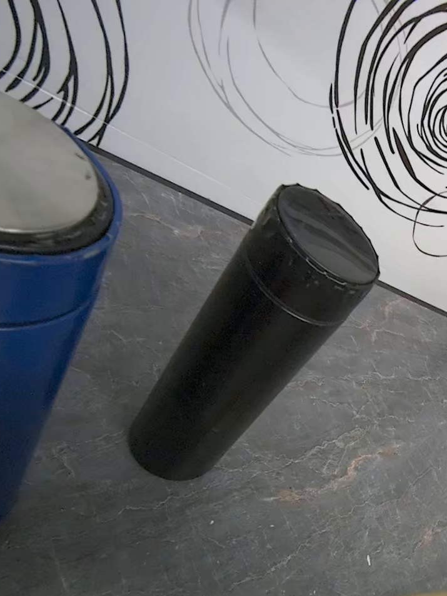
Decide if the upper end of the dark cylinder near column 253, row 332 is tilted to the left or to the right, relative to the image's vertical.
to the right
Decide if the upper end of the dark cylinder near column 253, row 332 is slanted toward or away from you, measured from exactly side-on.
toward me
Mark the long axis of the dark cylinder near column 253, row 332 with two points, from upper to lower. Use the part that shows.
column 340, row 206 and column 156, row 474
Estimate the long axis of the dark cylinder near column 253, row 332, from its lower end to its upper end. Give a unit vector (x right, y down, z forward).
[0.38, -0.65, -0.66]
